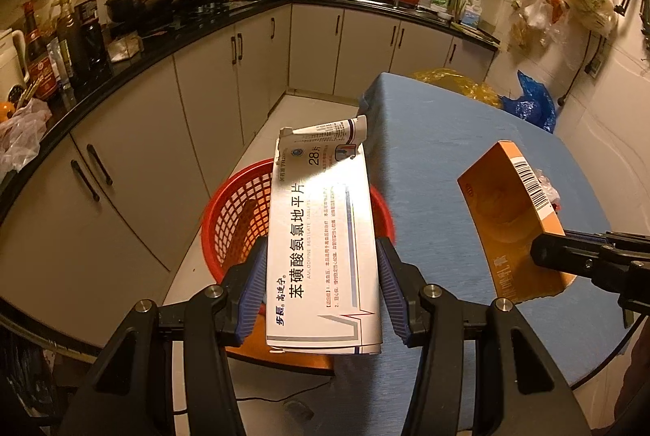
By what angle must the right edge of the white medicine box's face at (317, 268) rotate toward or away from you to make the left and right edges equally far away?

turn it 1 degree away from me

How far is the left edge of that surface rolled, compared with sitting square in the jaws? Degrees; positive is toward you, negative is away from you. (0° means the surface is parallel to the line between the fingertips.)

-1

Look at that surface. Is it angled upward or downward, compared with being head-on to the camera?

upward

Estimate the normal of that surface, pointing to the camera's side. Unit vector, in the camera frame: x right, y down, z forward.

[0.01, -0.39, -0.92]

